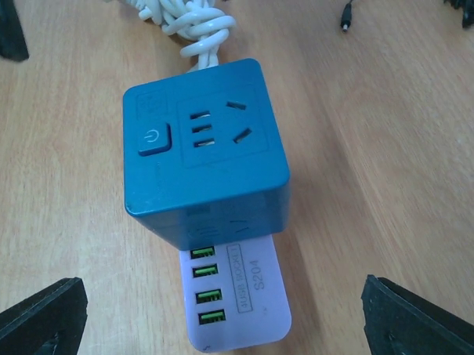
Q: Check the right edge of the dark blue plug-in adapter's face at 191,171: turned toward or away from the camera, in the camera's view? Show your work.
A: Normal (right, down, forward): [-0.11, -0.42, -0.90]
Result: toward the camera
